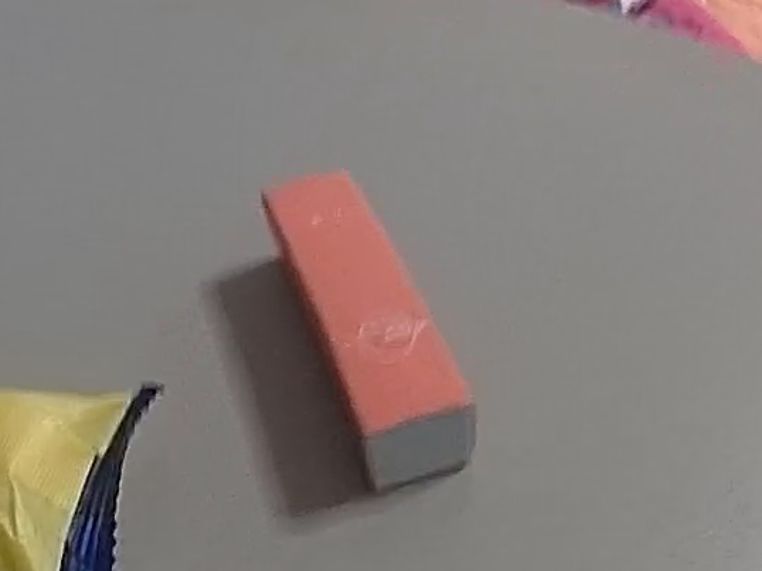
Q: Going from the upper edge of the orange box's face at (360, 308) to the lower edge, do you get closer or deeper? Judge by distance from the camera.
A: closer
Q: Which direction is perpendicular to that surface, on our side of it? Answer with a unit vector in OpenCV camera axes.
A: x=-0.07, y=-0.68, z=-0.73
